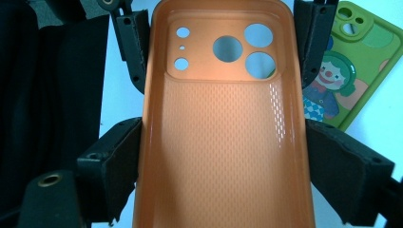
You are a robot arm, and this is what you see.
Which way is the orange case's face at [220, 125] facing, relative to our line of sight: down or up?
up
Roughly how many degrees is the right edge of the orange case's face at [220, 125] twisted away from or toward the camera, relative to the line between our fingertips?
0 degrees
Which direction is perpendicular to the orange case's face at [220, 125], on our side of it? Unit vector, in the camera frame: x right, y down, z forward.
(0.00, -0.28, -0.96)
